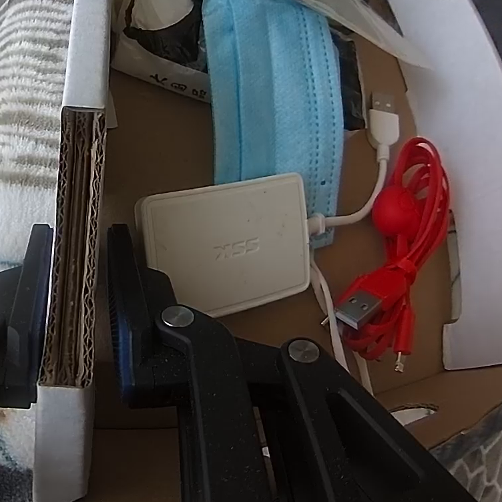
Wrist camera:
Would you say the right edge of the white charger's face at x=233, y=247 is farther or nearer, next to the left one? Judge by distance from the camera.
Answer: Farther
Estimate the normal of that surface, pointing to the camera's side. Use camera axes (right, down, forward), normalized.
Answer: x=0.45, y=0.09, z=-0.89
